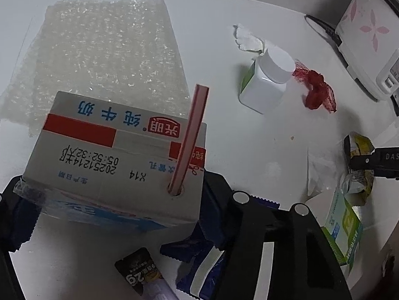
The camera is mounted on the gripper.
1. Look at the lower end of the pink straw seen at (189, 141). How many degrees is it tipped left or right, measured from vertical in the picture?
left by 16°
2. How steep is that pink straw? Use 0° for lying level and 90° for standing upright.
48°
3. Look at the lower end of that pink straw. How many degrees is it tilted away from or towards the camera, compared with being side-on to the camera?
away from the camera by 22°
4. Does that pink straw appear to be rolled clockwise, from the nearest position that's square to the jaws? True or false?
true
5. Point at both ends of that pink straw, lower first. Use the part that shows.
(172, 195) and (203, 85)
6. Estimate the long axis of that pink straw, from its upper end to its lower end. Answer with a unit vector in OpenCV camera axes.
x=-0.26, y=0.89, z=0.37
